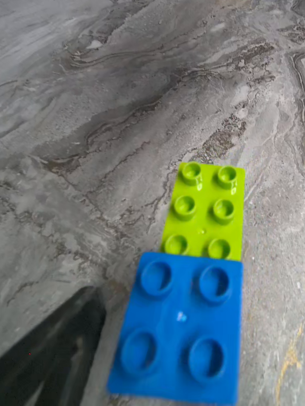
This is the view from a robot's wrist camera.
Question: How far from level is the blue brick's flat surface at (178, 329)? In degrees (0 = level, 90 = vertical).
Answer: 3 degrees

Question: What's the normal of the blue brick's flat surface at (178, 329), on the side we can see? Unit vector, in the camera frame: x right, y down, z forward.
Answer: x=-0.17, y=-0.46, z=-0.87

